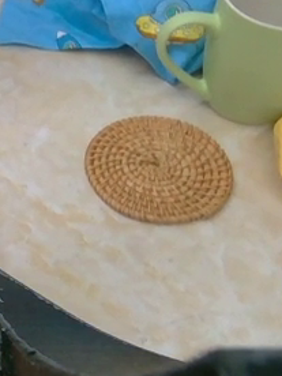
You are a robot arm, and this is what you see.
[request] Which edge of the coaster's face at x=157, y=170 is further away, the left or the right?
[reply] Right.
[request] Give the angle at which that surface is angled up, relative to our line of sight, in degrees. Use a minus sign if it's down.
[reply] 38
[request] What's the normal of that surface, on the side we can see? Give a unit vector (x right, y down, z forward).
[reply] x=0.14, y=-0.58, z=-0.80
